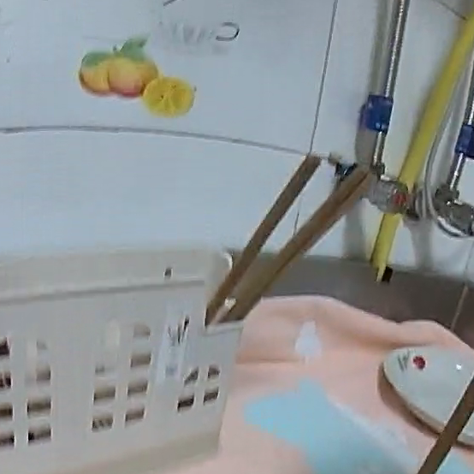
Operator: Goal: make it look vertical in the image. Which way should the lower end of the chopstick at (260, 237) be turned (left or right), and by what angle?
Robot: turn it right by 34°
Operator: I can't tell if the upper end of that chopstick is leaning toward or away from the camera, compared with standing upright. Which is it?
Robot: toward
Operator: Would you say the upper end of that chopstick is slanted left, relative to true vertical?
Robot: no
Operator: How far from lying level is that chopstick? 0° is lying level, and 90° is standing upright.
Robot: 64°
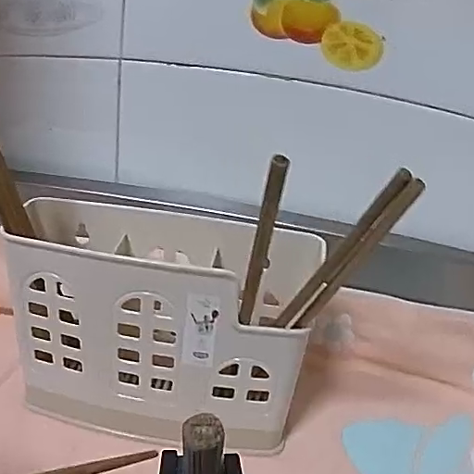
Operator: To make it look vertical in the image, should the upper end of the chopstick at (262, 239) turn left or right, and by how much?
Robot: turn it left by 12°
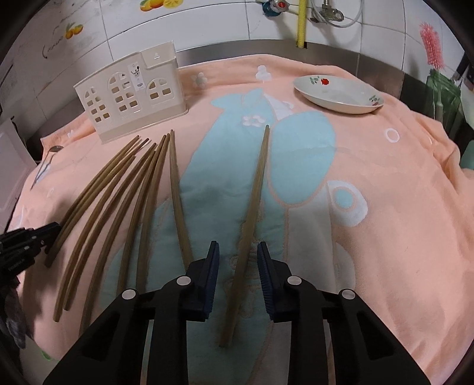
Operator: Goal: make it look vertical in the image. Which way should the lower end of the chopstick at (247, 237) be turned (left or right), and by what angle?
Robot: turn it right by 11°
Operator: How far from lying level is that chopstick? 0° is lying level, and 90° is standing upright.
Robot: 0°
